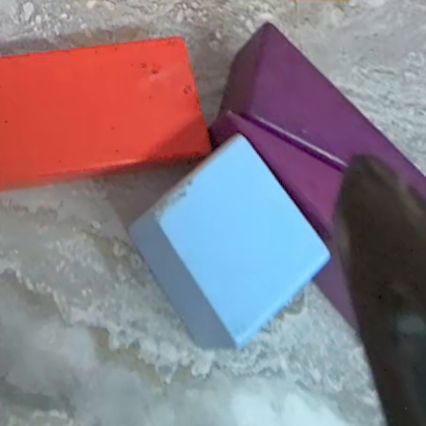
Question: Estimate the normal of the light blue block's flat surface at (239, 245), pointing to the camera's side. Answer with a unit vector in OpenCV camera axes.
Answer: [0.30, -0.15, -0.94]

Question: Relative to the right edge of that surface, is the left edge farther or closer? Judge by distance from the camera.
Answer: Closer.

